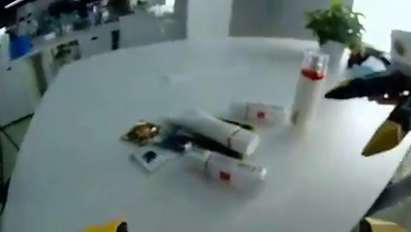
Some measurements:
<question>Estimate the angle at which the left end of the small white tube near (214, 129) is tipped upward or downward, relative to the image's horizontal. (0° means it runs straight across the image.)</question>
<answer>up by 22°</answer>
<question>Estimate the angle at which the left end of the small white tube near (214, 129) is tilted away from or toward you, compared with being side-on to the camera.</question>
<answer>away by 35°</answer>
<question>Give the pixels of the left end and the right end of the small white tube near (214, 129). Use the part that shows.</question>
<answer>(171, 112) and (257, 146)</answer>
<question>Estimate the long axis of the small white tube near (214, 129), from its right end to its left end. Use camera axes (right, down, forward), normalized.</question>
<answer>(-0.76, -0.28, 0.59)</answer>
